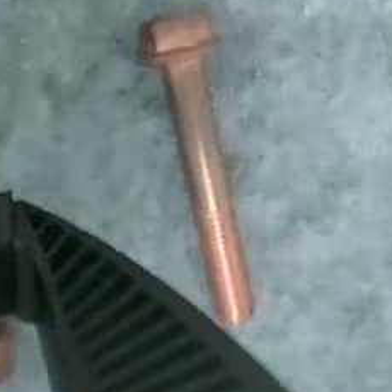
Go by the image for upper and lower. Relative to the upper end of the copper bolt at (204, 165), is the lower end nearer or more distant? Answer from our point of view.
More distant
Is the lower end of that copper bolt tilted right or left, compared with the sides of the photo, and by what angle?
Right by 13°
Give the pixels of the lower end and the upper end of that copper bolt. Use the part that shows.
(239, 323) and (171, 16)
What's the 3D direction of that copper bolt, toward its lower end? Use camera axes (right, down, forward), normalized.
x=0.20, y=0.93, z=0.30
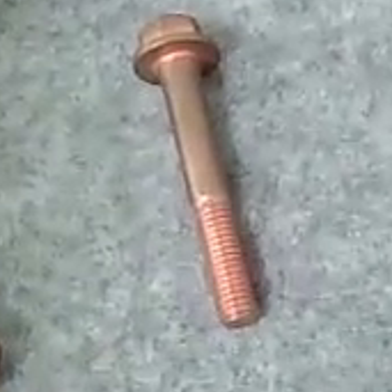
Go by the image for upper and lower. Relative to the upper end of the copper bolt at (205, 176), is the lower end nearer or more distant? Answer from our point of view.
Nearer
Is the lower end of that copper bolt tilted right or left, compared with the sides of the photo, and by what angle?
Right by 14°
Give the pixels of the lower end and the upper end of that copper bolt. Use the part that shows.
(242, 326) and (164, 16)
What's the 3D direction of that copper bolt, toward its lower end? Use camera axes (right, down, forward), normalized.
x=0.21, y=0.90, z=-0.39
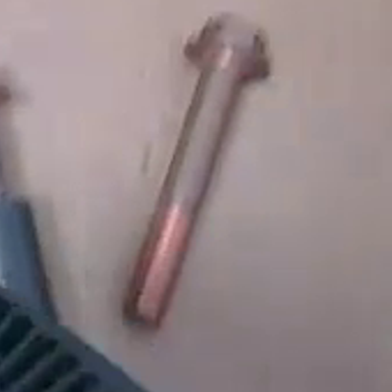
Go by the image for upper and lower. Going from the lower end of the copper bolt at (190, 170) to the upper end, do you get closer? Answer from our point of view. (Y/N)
N
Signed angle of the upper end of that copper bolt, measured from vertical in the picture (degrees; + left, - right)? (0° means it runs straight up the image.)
-19
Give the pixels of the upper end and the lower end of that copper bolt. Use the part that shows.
(242, 18) and (137, 323)
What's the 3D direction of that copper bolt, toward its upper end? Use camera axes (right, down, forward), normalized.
x=0.32, y=-0.93, z=0.20
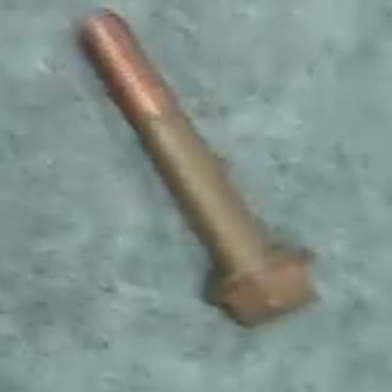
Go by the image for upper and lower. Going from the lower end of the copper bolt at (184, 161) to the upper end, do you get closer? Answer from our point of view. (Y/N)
N
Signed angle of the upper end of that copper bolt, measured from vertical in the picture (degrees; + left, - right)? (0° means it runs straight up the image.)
33
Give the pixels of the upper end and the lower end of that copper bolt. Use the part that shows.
(91, 15) and (282, 314)
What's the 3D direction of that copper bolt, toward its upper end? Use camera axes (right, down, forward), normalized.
x=-0.48, y=-0.83, z=0.27
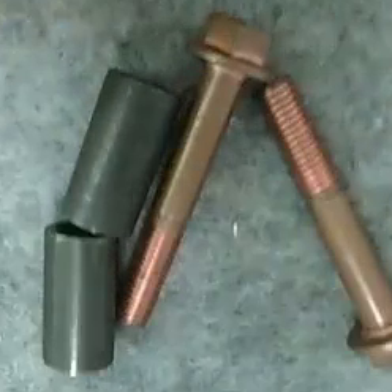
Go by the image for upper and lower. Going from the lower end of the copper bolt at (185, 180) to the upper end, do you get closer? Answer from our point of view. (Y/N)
Y
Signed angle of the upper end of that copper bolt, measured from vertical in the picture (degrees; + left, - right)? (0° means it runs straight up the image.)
-21
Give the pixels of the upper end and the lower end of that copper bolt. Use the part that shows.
(247, 22) and (128, 325)
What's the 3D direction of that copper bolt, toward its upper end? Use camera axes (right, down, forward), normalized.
x=0.36, y=-0.90, z=-0.26
